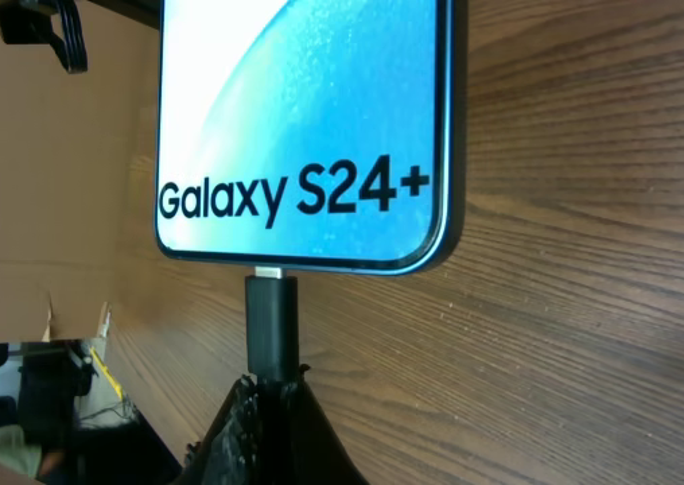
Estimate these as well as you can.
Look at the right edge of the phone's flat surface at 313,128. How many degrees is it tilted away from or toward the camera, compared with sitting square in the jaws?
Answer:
Toward the camera by 38°.
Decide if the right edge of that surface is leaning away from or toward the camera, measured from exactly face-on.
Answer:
Toward the camera.
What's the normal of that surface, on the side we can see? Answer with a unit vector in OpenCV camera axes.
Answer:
x=-0.51, y=-0.04, z=-0.86
